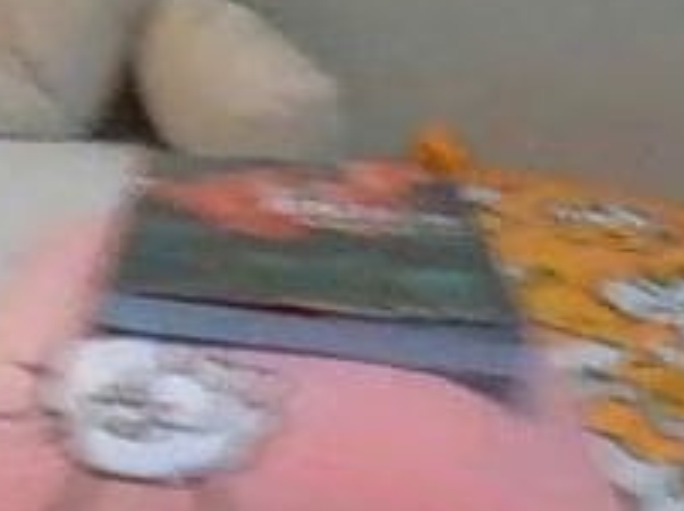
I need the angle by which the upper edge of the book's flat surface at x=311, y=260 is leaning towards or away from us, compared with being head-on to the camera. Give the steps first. Normal (right, down, forward): (0.11, -0.95, -0.31)
Result: away by 72 degrees
